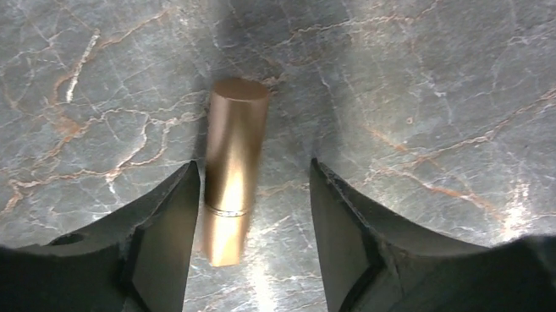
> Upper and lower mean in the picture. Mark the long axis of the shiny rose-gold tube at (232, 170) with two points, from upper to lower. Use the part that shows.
(243, 79) and (220, 266)
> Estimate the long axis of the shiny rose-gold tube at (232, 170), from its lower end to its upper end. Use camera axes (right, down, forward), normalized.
x=0.16, y=-0.84, z=-0.51
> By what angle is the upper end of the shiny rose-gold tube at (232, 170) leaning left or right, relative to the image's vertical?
right by 7 degrees
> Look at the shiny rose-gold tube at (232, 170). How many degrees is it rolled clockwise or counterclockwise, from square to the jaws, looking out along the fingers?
clockwise by 9 degrees
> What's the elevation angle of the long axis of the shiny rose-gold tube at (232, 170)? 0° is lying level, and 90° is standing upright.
0 degrees
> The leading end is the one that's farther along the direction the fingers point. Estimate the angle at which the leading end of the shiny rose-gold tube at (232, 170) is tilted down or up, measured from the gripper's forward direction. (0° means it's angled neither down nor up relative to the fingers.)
up by 67 degrees
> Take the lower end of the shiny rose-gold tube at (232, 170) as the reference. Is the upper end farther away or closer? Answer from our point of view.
closer
